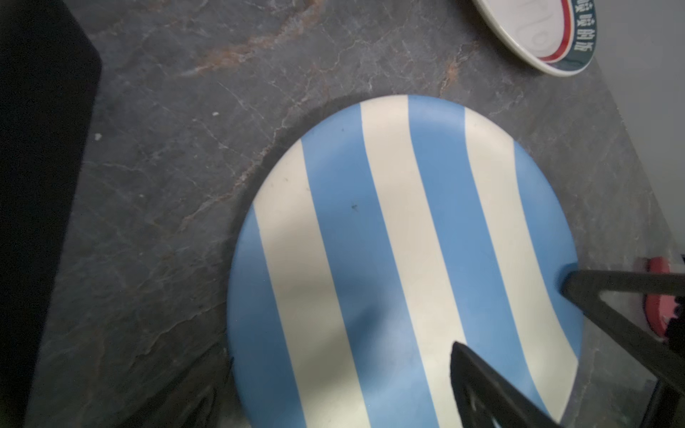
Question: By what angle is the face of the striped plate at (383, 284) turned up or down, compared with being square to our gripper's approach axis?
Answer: 34 degrees up

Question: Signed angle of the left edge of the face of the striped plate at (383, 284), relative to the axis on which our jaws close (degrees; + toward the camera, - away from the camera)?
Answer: 17

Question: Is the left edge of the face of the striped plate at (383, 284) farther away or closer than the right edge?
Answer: closer

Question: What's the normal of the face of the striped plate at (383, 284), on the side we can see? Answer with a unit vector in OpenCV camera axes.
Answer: [0.31, -0.15, -0.94]

